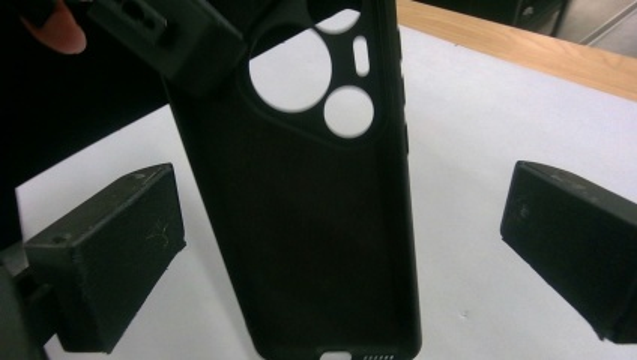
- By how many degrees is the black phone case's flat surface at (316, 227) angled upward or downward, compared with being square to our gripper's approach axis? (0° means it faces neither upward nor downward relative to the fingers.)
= down by 6 degrees
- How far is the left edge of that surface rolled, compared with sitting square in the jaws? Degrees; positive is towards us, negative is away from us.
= -6
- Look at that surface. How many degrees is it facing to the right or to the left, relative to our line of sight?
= left by 7 degrees
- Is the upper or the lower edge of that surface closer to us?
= upper
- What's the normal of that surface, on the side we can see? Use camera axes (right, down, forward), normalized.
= x=-0.09, y=0.40, z=-0.91
